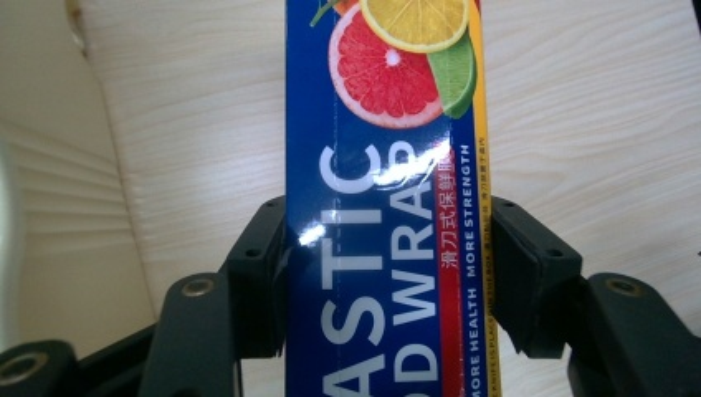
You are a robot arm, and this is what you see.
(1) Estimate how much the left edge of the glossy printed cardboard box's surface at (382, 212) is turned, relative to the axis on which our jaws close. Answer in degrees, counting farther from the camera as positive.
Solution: -2
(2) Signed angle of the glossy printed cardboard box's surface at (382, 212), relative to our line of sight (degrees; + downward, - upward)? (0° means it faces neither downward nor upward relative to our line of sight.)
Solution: -5
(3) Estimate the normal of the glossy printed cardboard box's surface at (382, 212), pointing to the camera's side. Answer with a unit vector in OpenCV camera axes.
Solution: x=0.04, y=-0.13, z=-0.99
